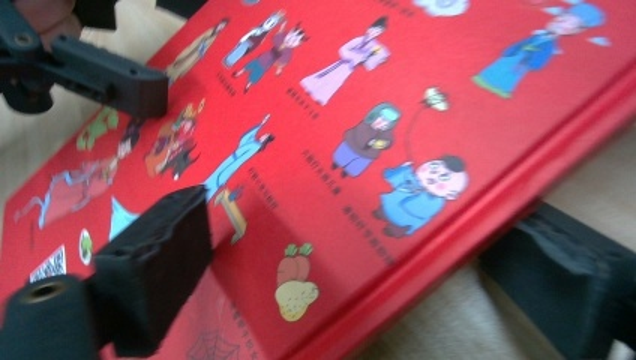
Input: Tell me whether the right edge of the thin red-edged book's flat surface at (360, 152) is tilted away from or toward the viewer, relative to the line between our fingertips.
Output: Toward
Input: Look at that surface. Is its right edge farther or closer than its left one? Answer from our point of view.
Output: Closer
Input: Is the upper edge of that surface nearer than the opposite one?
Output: No
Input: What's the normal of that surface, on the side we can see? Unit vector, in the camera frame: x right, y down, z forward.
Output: (-0.43, -0.41, -0.81)
